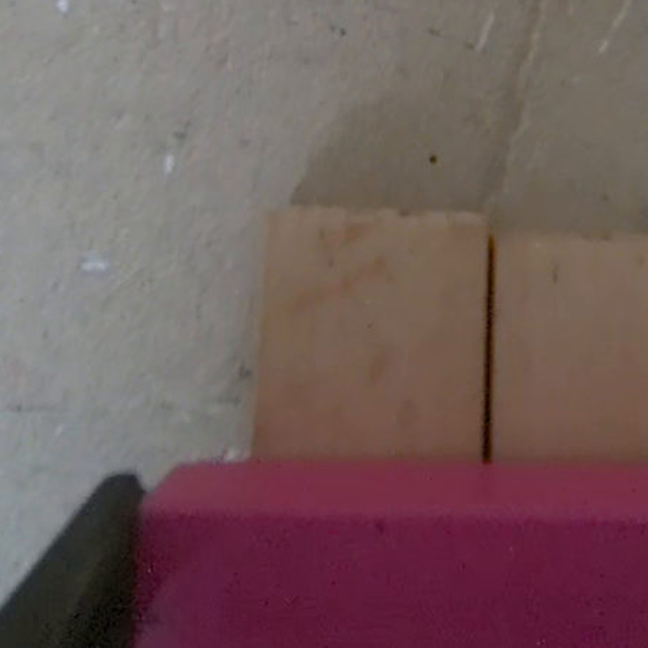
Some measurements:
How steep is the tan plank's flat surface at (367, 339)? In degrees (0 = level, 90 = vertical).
1 degree
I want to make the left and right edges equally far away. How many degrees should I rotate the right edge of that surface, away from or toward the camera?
turn it away from the camera by 3 degrees
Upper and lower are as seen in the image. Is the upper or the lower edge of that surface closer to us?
upper
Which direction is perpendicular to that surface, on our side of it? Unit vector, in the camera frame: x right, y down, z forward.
[-0.09, 0.15, -0.98]
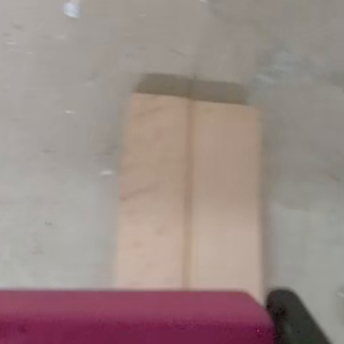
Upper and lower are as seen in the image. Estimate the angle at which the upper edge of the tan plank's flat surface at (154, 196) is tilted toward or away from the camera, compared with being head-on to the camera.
away by 6 degrees
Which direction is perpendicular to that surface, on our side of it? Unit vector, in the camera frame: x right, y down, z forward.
[0.05, -0.14, -0.99]
